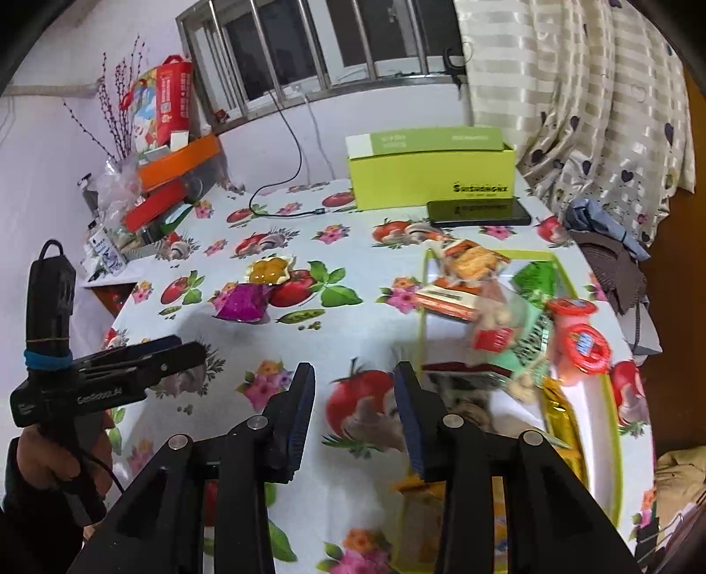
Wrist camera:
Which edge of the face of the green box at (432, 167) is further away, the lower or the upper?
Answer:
Lower.
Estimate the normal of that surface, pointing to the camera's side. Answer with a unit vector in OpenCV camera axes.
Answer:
x=-0.14, y=0.70, z=-0.70
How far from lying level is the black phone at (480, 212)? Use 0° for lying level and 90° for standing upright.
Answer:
0 degrees.
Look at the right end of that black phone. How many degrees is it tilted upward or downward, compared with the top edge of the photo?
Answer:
0 degrees.
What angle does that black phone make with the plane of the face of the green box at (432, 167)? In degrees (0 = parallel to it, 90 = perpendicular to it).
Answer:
2 degrees.
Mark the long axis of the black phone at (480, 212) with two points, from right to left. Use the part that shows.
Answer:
(531, 213) and (428, 214)
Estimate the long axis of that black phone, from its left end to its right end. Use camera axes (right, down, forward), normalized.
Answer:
x=0.96, y=-0.03, z=-0.27
